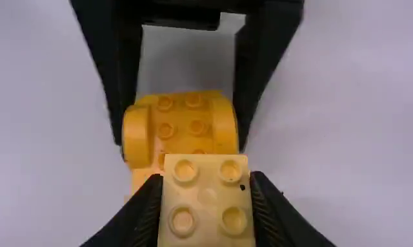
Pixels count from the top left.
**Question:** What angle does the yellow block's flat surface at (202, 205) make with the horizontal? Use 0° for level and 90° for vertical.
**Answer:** 4 deg

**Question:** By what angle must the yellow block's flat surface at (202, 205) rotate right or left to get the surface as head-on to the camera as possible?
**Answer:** turn it left by 2 deg

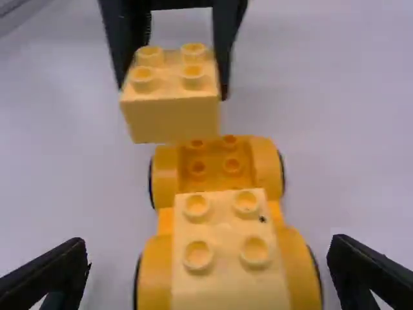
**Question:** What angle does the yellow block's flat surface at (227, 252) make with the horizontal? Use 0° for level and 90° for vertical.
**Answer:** 5 deg

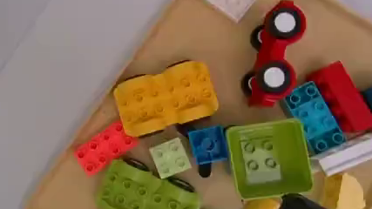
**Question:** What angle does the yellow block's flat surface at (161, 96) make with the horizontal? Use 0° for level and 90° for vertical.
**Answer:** 1 deg

